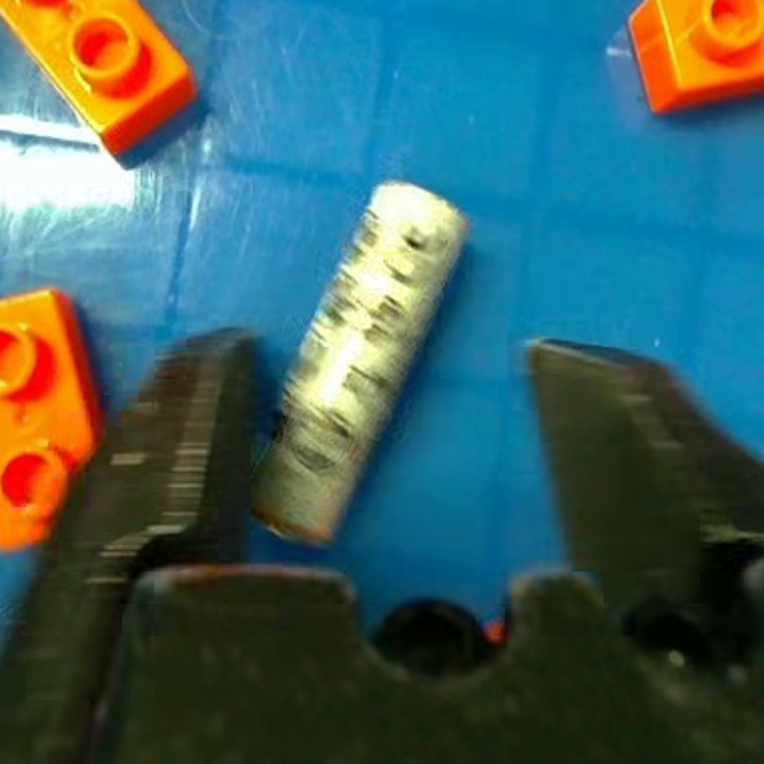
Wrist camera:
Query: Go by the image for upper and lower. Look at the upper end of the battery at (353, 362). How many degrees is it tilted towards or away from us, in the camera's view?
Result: Away by 3°.
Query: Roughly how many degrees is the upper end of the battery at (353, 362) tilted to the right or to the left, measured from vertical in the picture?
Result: Right by 23°.
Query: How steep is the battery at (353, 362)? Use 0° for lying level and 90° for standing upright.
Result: 5°.
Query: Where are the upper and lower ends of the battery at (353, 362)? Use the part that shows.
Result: (425, 190) and (281, 534)
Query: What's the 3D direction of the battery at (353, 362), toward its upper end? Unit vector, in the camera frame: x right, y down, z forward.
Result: [0.38, -0.92, 0.04]
